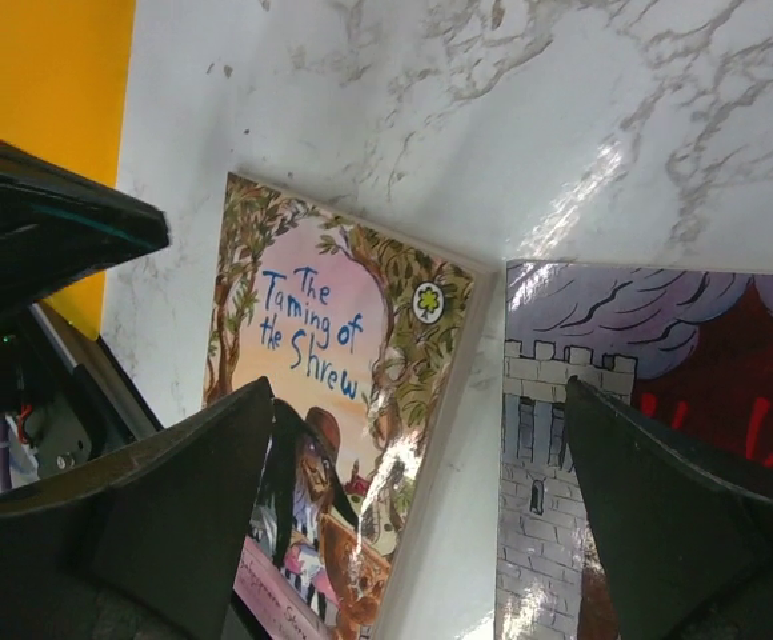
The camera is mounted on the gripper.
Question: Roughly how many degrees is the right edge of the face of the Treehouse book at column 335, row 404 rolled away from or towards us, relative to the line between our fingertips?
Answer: Towards us by 37°

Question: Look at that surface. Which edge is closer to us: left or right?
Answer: The right edge

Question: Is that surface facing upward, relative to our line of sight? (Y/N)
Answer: N

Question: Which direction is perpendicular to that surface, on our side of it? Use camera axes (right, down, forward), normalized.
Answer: x=-0.65, y=0.09, z=-0.75

